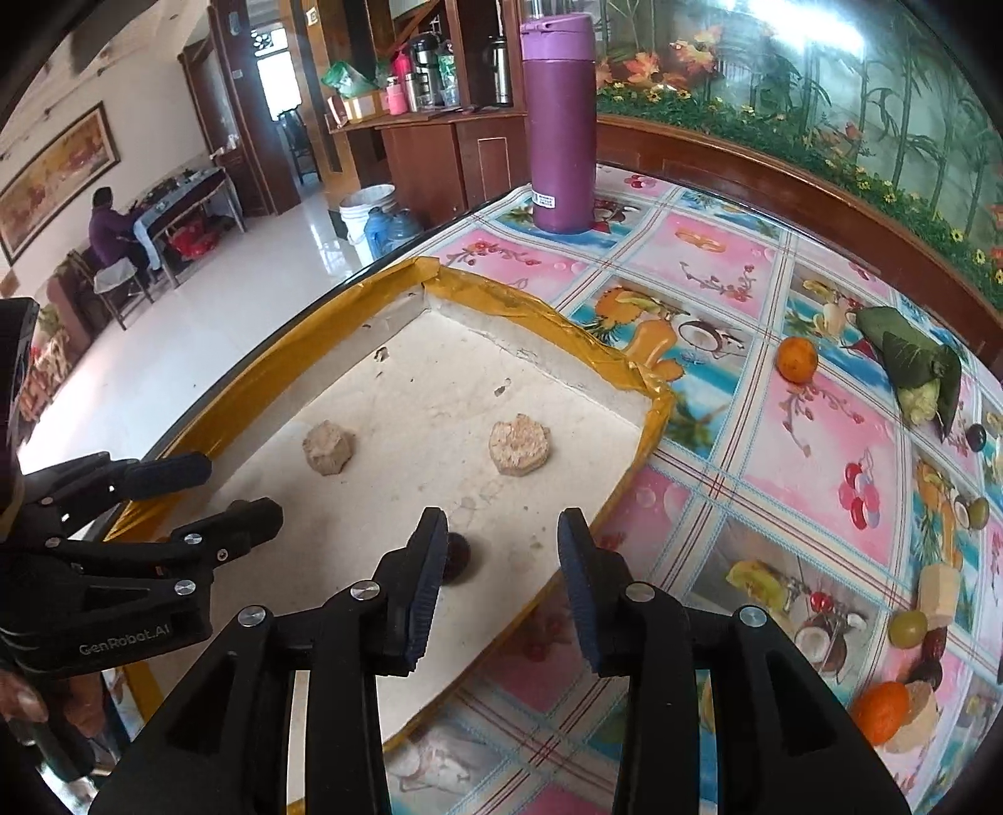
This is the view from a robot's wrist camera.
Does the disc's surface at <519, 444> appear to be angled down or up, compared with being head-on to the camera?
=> up
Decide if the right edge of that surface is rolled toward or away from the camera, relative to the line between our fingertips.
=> toward
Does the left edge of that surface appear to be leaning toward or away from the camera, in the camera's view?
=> away
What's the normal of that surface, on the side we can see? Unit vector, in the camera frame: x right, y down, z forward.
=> (-0.19, -0.48, -0.86)
